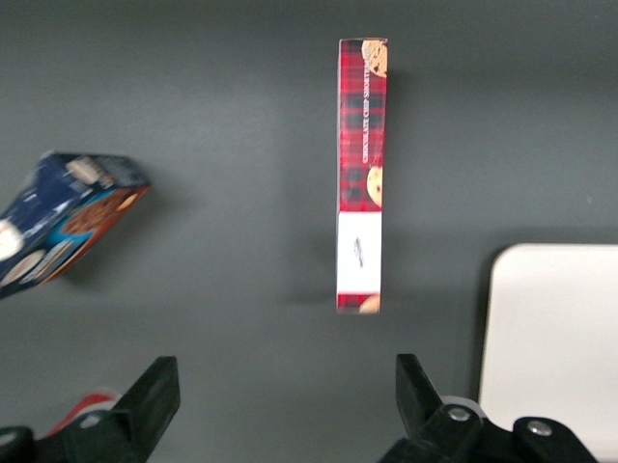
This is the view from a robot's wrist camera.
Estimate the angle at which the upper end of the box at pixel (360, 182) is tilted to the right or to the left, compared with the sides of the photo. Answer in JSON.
{"direction": "right", "degrees": 1}
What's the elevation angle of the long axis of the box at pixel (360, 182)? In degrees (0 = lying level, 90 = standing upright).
2 deg
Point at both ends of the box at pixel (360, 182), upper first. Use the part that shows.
(362, 38) and (358, 313)
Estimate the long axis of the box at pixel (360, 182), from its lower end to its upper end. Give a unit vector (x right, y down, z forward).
(0.00, -0.99, -0.13)
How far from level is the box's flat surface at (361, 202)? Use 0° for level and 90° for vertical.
5 deg
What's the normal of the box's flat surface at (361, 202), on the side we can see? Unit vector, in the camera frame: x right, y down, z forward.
(-0.07, 0.12, -0.99)
